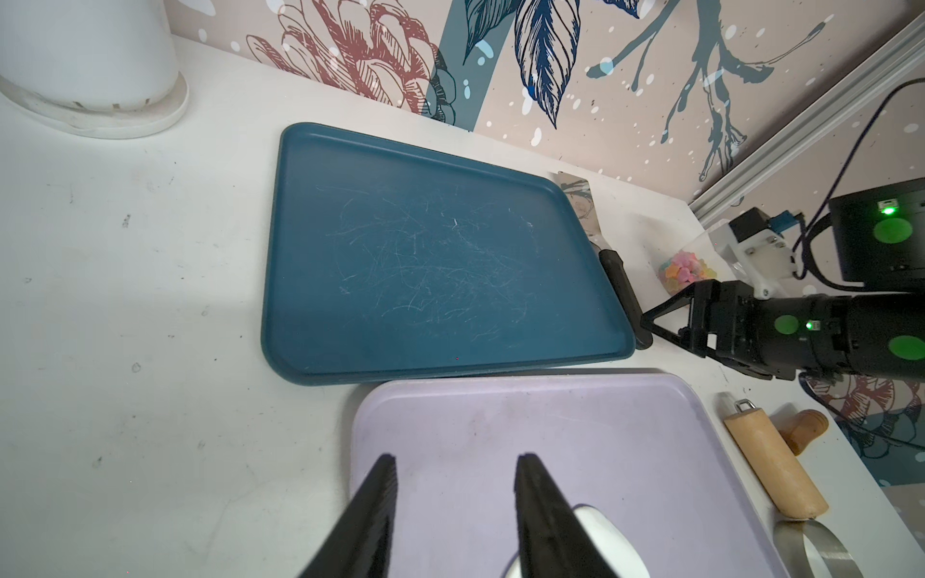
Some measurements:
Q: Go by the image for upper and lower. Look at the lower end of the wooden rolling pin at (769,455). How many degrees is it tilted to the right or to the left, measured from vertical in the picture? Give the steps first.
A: Ends: lower (811,519); upper (734,402)
Result: 33 degrees right.
